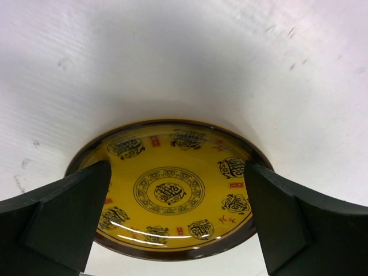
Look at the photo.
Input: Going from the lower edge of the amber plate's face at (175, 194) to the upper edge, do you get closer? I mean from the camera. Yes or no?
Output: yes
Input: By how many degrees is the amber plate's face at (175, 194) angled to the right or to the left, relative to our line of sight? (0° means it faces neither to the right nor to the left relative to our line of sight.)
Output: to the left by 2 degrees
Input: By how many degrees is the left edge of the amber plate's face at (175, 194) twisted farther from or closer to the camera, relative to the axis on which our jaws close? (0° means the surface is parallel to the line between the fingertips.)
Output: closer to the camera by 1 degree
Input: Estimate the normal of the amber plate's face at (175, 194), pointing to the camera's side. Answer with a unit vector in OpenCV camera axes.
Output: (0.00, 0.55, -0.84)
